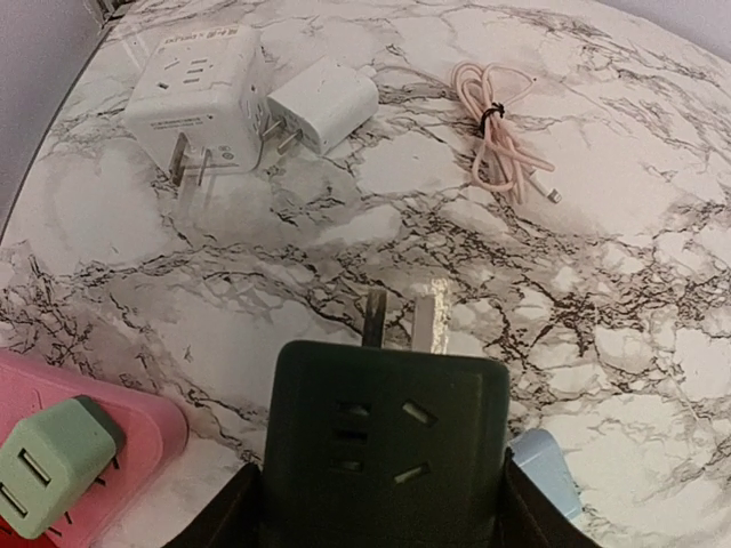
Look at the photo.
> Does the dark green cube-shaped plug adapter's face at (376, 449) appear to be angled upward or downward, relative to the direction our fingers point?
upward
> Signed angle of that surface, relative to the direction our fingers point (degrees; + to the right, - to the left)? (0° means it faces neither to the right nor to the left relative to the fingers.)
-5
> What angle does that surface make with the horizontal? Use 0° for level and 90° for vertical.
6 degrees
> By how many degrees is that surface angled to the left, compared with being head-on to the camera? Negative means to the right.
4
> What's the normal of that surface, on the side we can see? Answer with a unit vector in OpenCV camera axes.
[-0.09, -0.36, -0.93]
